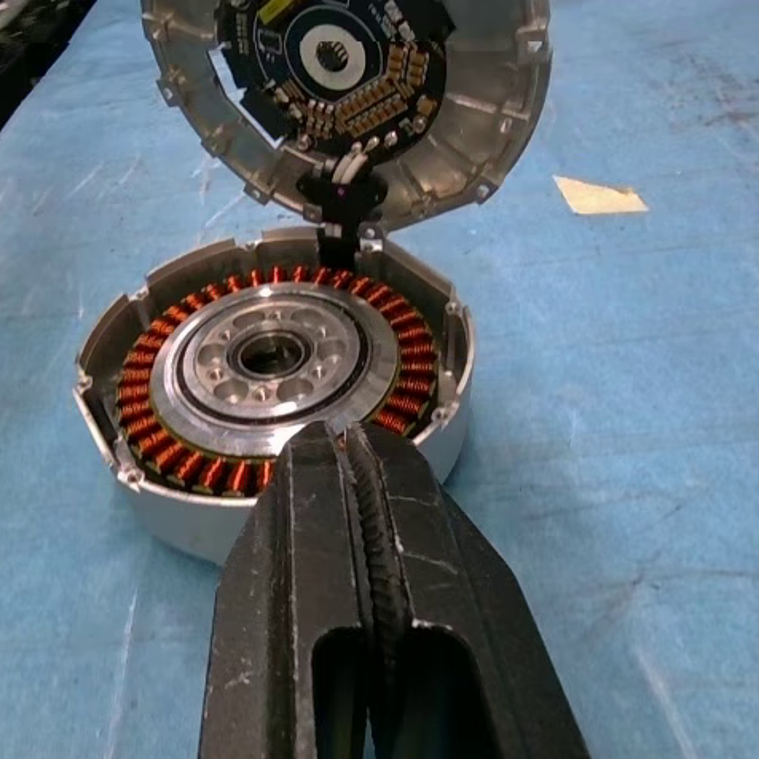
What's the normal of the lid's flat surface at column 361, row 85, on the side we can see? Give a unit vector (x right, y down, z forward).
x=-0.31, y=0.72, z=-0.62
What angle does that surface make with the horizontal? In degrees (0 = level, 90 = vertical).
88°
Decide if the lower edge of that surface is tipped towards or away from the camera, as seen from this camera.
away from the camera
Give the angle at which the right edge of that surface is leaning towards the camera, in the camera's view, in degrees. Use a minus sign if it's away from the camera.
20
